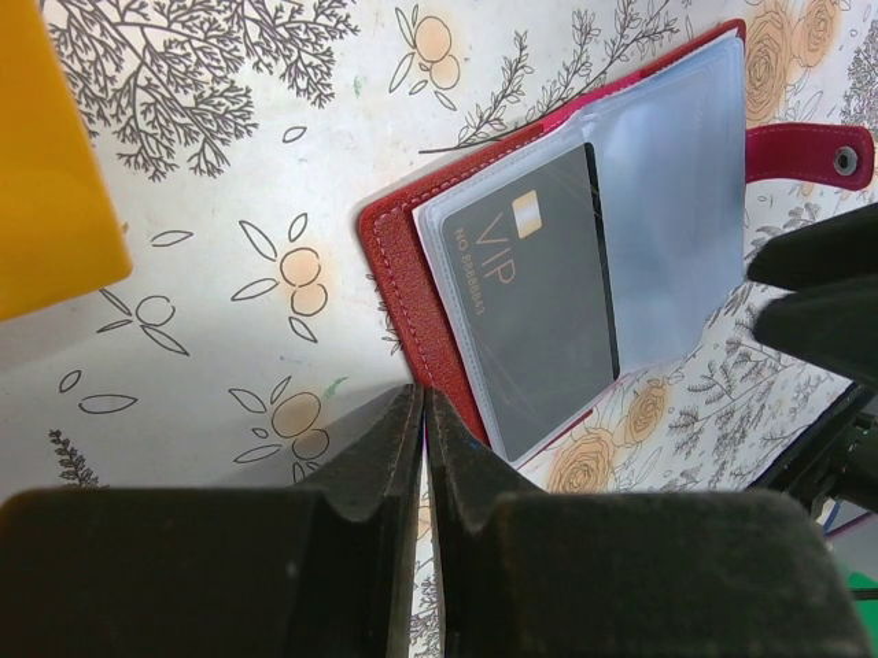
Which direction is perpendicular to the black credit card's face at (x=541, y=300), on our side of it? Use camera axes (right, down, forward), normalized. x=0.56, y=0.27, z=-0.78
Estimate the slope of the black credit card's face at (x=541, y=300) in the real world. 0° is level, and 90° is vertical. 1 degree
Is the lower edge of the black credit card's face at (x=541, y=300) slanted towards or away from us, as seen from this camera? away
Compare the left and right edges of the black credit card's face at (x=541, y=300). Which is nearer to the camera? left
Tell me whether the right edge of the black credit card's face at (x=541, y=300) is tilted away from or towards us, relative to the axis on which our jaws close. away
